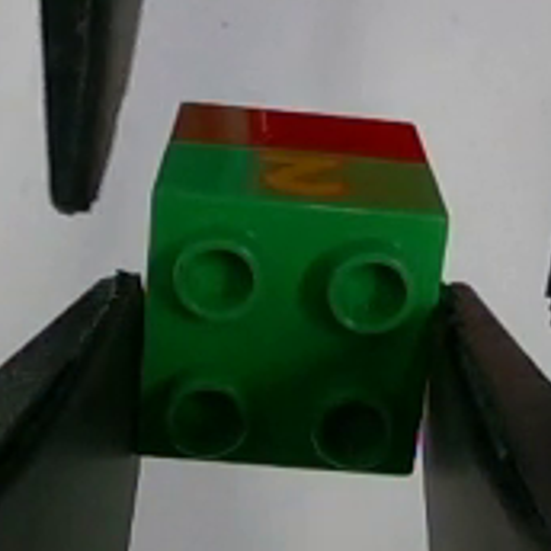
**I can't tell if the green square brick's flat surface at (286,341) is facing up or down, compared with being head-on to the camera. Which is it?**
Down

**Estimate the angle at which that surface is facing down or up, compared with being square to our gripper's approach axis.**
37 degrees up

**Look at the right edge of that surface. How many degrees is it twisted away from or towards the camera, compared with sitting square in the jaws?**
1 degree away

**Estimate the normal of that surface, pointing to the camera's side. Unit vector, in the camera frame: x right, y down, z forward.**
x=-0.03, y=0.32, z=-0.95

